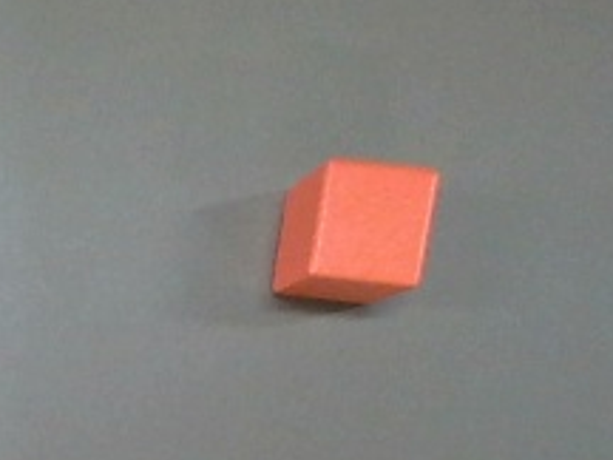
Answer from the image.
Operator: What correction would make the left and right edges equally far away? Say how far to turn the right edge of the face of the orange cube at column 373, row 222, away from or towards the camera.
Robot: Turn it 23 deg towards the camera.
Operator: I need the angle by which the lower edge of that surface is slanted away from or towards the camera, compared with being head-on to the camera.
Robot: 10 deg towards the camera.
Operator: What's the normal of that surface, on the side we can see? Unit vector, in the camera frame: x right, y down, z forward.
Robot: [0.33, -0.16, -0.93]
